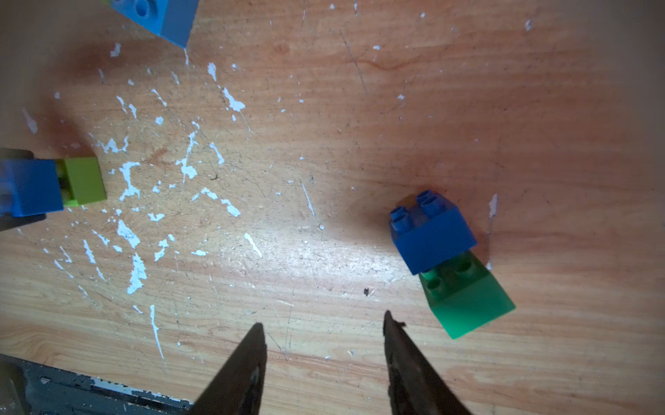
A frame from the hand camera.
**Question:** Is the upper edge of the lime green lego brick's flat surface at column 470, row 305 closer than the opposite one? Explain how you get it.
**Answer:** Normal (right, down, forward): (-0.17, 0.21, -0.96)
Result: yes

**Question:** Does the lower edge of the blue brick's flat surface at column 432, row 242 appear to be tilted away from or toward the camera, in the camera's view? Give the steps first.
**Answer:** Normal (right, down, forward): (-0.18, 0.21, -0.96)
Result: away from the camera

